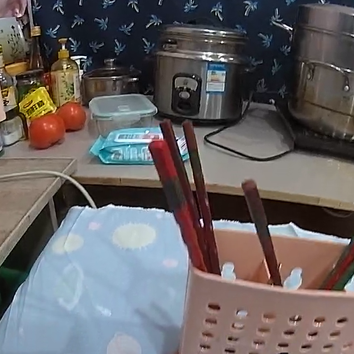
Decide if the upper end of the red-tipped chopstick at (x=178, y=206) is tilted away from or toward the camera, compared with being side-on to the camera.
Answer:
Toward the camera
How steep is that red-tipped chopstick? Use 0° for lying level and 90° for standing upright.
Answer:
69°
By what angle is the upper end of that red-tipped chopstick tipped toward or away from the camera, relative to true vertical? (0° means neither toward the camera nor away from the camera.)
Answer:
Toward the camera by 13°
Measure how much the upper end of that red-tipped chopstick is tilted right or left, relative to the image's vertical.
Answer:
Left by 20°
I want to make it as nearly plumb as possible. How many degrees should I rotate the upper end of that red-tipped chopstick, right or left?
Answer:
Turn it right by 17°
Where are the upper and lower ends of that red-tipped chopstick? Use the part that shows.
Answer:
(x=154, y=140) and (x=201, y=271)
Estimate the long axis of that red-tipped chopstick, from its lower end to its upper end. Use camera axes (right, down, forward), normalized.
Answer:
(-0.25, -0.75, -0.61)
